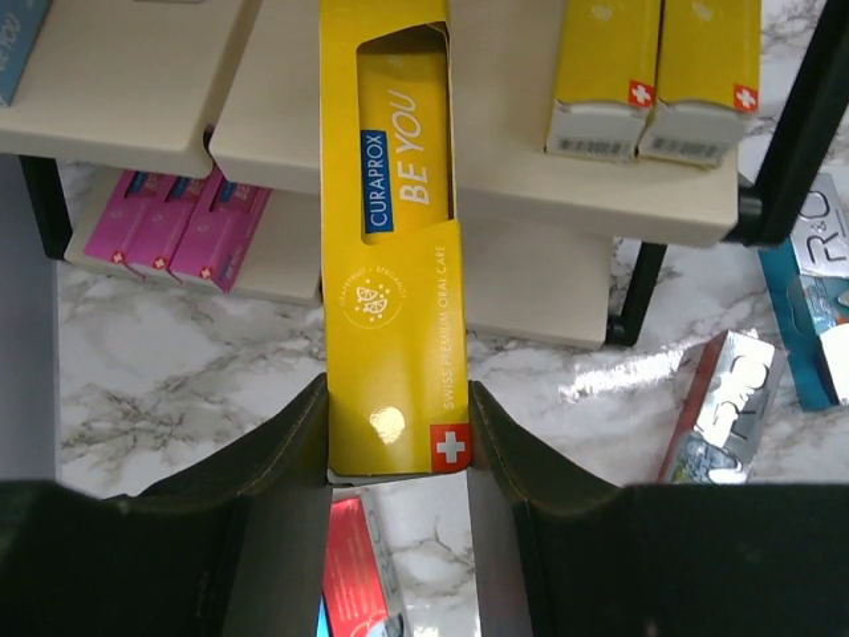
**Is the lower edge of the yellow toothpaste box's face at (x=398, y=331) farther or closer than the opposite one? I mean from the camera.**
Closer.

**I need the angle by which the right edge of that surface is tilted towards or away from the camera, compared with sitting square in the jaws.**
Away from the camera by 3 degrees.

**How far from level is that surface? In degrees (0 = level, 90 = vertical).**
7 degrees.

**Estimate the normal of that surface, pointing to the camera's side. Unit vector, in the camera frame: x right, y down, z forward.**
[0.04, -0.19, -0.98]

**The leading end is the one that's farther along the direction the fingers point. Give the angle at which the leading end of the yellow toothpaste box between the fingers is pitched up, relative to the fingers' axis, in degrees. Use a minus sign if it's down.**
30

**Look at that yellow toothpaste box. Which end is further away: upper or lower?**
The upper end.

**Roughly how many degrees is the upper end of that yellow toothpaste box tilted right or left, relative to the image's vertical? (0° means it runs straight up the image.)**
Left by 2 degrees.

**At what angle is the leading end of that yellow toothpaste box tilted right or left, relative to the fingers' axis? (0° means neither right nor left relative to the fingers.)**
Left by 3 degrees.

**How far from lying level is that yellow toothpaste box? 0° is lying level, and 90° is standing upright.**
4 degrees.

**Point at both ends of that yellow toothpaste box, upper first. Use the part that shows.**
(x=383, y=0) and (x=403, y=481)

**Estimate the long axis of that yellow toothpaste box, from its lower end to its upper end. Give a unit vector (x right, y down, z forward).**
[-0.05, -0.98, 0.19]

